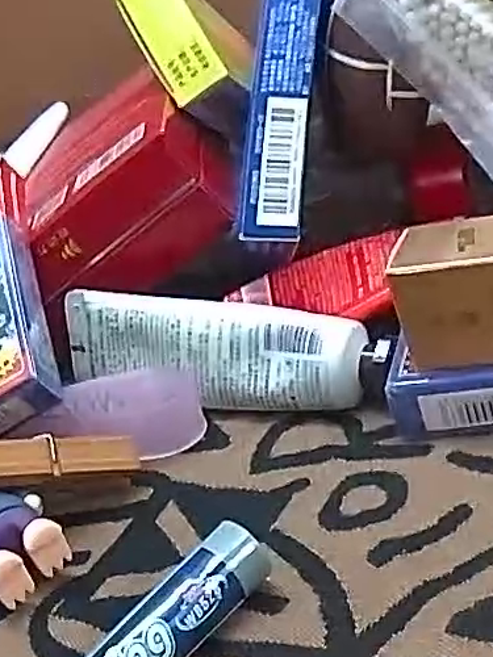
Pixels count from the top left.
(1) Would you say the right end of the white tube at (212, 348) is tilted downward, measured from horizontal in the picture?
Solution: Yes
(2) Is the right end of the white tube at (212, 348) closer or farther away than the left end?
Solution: Closer
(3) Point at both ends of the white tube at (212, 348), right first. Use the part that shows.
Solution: (364, 381) and (61, 317)
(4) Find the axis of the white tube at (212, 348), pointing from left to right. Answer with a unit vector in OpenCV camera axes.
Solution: x=0.85, y=0.18, z=-0.50
